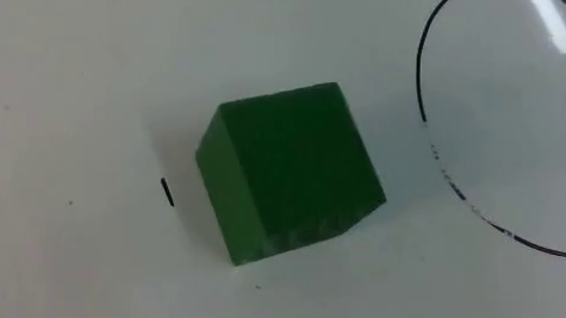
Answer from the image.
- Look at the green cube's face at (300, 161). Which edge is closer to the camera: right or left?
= Left
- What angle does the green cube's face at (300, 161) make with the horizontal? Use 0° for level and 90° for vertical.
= 2°
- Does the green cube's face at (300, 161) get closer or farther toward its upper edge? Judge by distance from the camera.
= Farther
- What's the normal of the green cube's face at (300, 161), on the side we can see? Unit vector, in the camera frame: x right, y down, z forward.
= x=0.26, y=-0.38, z=-0.89
